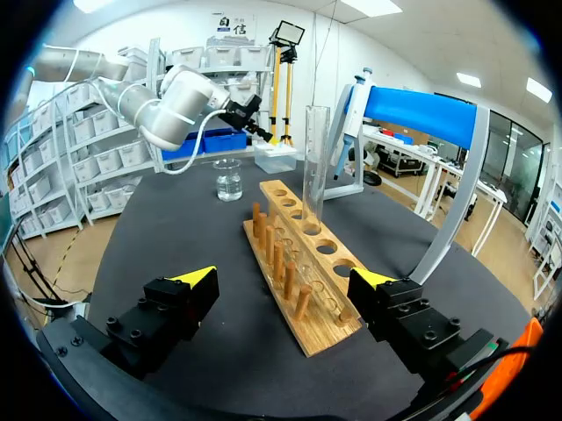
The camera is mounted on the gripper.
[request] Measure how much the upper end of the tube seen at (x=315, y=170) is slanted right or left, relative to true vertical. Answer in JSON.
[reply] {"direction": "left", "degrees": 2}
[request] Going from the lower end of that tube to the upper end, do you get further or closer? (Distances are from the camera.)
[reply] Closer.
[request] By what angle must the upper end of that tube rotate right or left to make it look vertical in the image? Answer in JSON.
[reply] {"turn": "left", "degrees": 4}
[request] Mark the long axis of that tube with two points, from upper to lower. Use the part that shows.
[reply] (x=319, y=106) and (x=310, y=234)
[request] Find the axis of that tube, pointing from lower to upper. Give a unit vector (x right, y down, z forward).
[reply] [-0.02, -0.83, -0.56]
